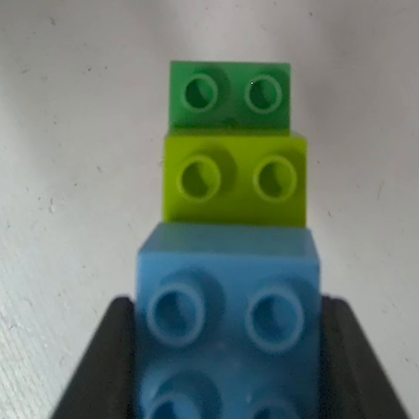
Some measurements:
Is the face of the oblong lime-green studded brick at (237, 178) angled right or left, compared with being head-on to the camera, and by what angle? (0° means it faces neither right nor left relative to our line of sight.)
2 degrees left
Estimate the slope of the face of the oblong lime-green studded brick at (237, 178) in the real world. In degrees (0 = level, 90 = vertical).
7 degrees
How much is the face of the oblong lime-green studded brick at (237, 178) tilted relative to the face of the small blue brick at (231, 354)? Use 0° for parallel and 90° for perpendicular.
4 degrees
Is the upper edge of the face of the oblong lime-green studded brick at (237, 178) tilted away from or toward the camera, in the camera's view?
Toward
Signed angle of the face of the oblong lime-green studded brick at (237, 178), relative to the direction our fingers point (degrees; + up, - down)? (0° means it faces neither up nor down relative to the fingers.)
29
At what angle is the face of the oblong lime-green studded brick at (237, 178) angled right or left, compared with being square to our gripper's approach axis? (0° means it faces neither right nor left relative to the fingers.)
3 degrees left
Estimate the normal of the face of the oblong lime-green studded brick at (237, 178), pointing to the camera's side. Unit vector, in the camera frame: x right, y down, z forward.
[-0.08, 0.25, -0.96]
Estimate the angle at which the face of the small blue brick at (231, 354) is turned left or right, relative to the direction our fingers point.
1 degree right
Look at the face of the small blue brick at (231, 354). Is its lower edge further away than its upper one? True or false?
True
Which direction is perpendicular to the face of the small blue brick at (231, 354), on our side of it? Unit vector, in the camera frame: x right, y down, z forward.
[-0.02, 0.21, -0.98]
